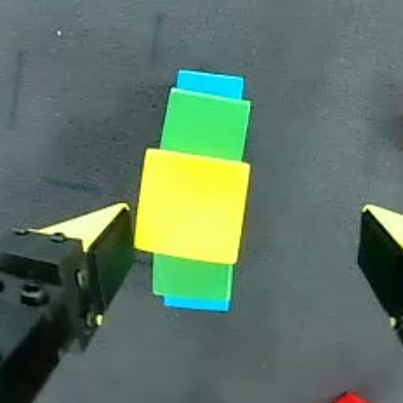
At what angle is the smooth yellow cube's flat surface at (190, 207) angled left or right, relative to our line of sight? left by 4 degrees
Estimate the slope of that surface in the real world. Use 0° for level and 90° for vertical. 1 degree
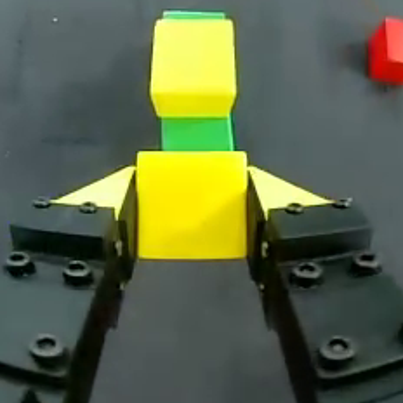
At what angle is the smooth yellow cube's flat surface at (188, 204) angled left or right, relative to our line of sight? 0 degrees
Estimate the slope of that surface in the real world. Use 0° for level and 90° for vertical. 4 degrees
